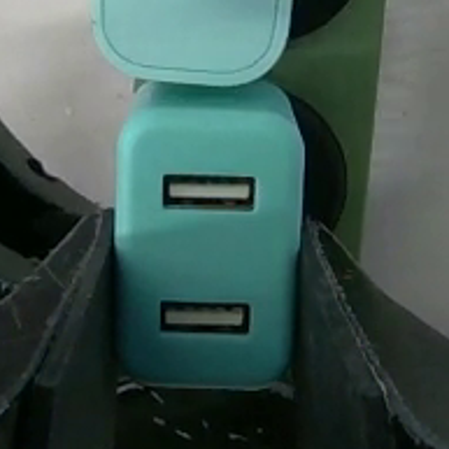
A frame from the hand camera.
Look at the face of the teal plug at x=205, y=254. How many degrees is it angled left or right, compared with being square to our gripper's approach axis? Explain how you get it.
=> Normal (right, down, forward): [-0.02, 0.29, -0.96]
Fingers: [0.00, -0.83, 0.56]
Result: 2° left
